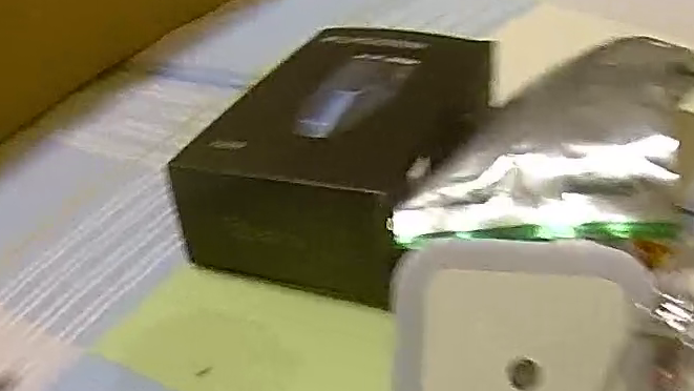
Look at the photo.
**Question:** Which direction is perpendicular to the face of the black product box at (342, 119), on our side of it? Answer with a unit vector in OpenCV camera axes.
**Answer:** [-0.08, -0.82, -0.57]

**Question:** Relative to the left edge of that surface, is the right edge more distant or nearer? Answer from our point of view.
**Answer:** Nearer.

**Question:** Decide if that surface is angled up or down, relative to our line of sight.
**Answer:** Up.

